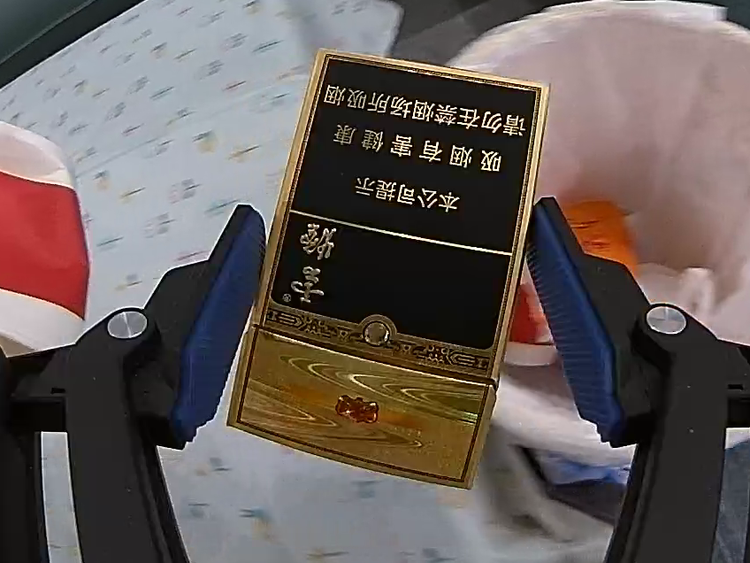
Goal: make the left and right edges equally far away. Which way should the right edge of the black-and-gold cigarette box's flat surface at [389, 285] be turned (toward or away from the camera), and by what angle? Turn it 8° away from the camera.
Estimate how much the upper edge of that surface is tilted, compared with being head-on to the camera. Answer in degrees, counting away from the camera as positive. -1
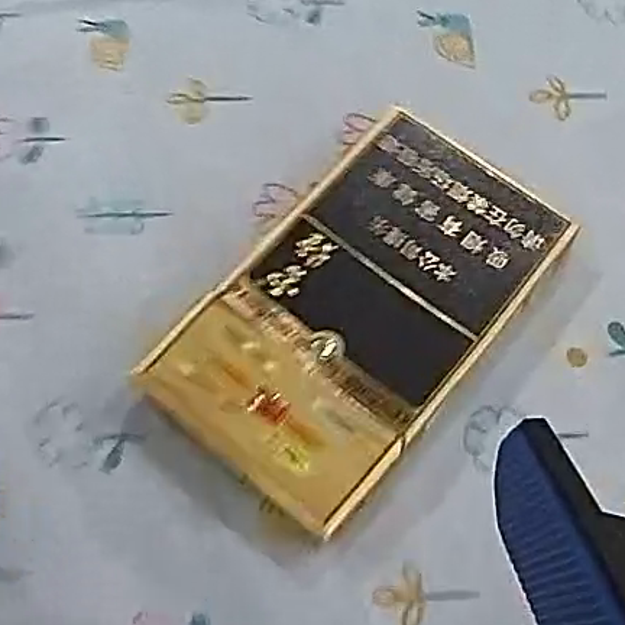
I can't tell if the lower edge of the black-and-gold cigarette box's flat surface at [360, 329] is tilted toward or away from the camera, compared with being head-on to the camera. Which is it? Toward the camera.
